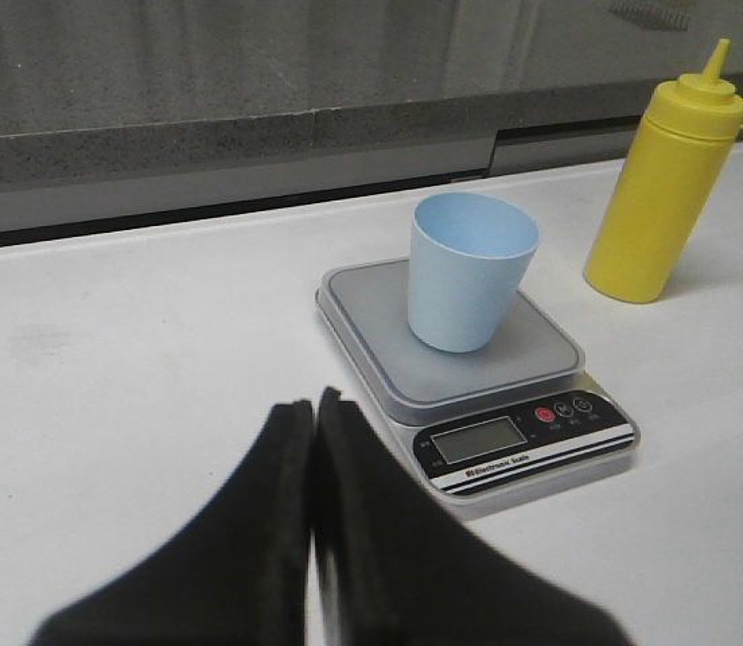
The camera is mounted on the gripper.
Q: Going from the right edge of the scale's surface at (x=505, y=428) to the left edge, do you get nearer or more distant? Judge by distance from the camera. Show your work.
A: Normal (right, down, forward): [0.16, -0.70, -0.70]
Result: nearer
